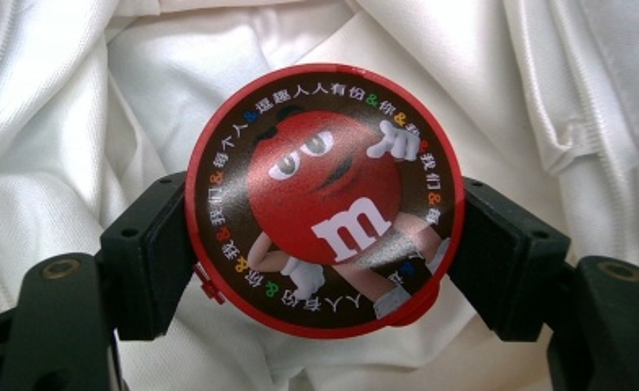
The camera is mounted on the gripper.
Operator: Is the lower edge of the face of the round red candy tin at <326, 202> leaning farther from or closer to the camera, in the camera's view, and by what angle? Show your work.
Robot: Normal (right, down, forward): x=0.07, y=-0.08, z=-0.99
Result: 3° closer
